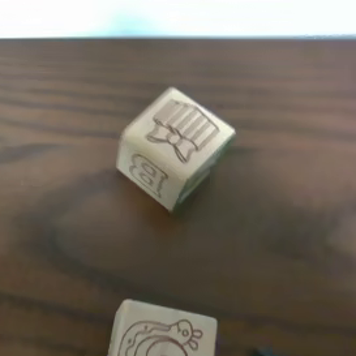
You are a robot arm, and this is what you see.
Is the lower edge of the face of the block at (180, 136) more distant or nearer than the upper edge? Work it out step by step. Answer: Normal (right, down, forward): [0.18, -0.52, -0.83]
Result: nearer
